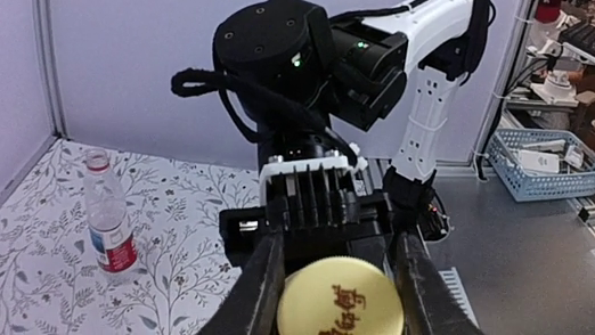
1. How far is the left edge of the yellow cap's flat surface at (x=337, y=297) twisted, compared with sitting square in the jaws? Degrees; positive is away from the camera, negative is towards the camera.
-6
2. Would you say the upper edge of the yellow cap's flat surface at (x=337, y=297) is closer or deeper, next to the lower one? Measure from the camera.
Deeper.
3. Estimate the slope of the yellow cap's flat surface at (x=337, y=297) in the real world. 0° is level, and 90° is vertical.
23 deg.
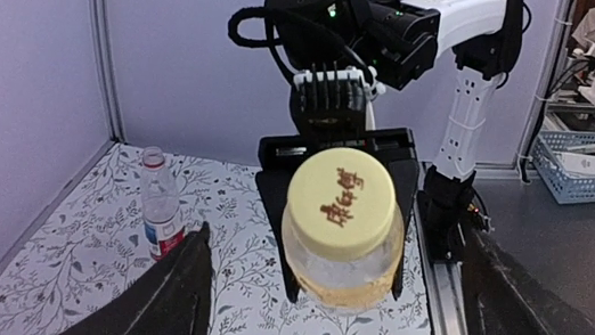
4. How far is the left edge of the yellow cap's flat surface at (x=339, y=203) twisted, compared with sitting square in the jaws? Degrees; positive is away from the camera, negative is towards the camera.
3
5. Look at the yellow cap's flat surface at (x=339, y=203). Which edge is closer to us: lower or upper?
Lower.
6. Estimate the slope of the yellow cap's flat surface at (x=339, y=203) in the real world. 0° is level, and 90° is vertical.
28 deg.
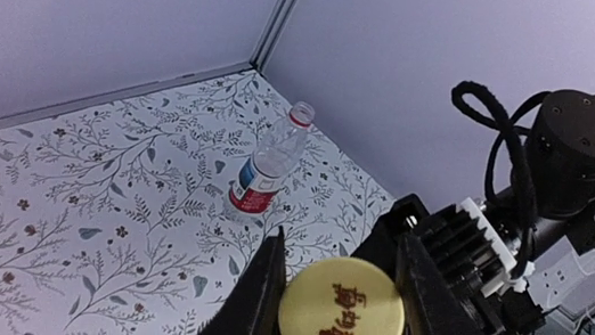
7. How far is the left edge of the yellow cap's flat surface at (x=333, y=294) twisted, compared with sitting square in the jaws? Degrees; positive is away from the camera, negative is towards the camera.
1
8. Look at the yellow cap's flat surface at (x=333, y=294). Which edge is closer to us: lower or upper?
Lower.
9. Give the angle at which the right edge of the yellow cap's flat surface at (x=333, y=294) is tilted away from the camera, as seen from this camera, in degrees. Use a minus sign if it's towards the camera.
-2
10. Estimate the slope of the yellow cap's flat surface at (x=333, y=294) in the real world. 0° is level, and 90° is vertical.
31 deg.
